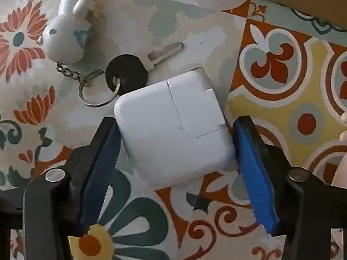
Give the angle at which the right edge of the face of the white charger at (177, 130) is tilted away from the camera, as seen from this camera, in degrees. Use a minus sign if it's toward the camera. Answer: -4
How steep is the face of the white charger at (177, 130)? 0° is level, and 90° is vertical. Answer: 3 degrees
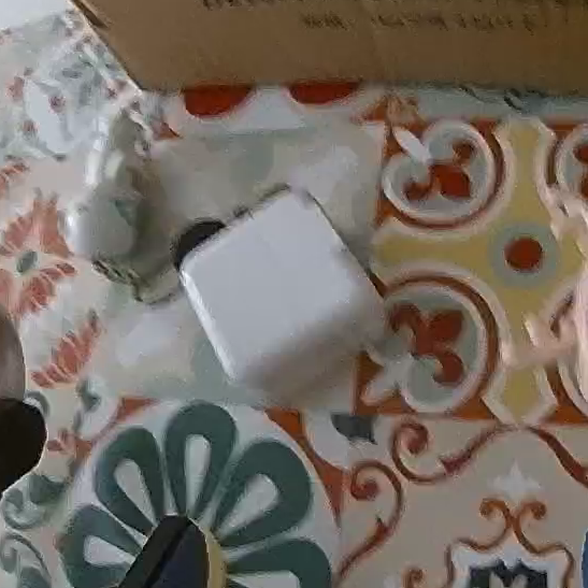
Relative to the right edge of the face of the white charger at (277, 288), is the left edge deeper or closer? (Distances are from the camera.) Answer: deeper
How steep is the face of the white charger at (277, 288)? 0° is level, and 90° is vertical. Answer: 2 degrees
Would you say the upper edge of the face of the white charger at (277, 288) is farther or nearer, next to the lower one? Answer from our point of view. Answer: farther
